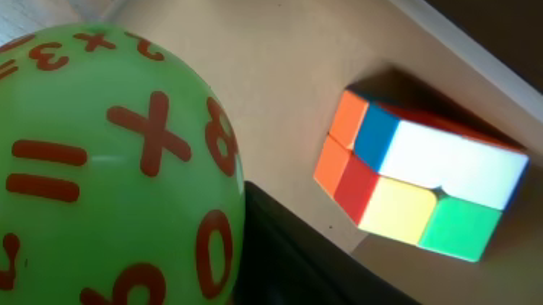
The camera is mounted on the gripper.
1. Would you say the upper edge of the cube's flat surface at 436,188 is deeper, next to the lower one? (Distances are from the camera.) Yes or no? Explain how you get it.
Normal (right, down, forward): (0.24, 0.39, -0.89)
Result: no
